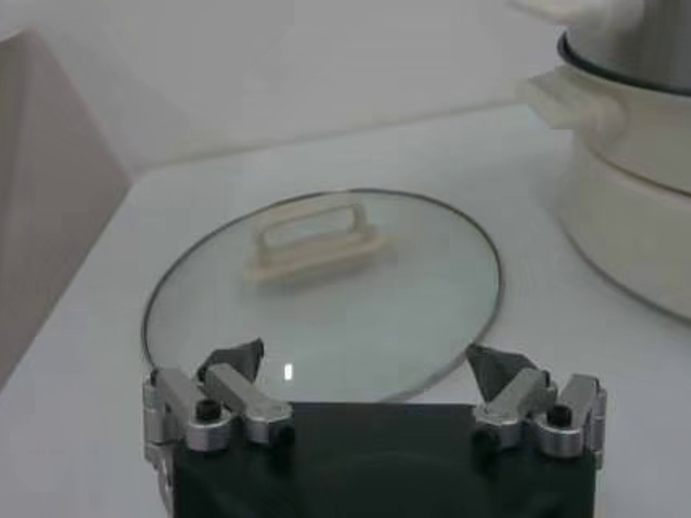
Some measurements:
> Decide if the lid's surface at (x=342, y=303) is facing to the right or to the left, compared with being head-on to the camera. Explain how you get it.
Normal (right, down, forward): [-0.16, -0.79, -0.59]
Result: Left
